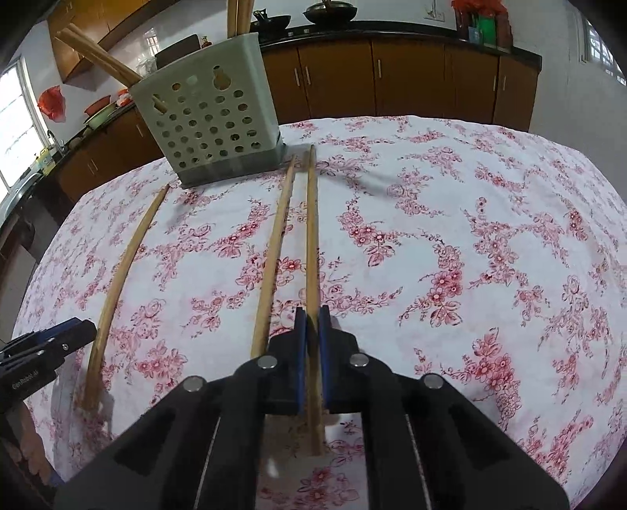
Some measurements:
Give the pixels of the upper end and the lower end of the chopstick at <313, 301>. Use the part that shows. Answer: <311, 144> and <315, 455>
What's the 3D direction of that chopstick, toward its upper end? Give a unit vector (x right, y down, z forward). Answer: [-0.01, -0.79, 0.62]
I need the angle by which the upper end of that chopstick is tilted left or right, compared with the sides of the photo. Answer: Left by 1°.
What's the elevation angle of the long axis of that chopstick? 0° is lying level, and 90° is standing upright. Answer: 0°.
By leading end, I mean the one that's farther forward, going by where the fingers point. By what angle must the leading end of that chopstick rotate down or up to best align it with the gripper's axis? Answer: Turn it down by 37°.
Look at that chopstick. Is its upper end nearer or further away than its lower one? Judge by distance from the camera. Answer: Further away.
